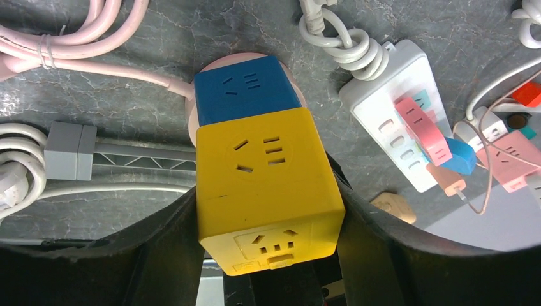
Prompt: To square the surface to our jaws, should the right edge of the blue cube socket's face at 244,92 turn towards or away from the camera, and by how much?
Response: turn it 3 deg away from the camera

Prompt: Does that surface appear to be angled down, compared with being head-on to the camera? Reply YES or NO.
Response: NO

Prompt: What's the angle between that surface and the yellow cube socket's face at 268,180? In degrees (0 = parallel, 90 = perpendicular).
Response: 5 deg

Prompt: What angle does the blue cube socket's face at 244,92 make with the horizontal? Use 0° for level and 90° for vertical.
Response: 88 deg

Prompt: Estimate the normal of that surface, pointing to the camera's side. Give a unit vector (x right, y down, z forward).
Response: [-0.07, -0.60, -0.80]

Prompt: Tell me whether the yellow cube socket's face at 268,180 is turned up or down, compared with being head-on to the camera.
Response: up

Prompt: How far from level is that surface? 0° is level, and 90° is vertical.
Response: 83 deg

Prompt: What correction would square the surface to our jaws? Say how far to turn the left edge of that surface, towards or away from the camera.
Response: turn it 3 deg towards the camera

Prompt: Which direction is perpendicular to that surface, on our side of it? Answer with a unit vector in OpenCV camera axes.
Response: [-0.08, -0.53, -0.84]

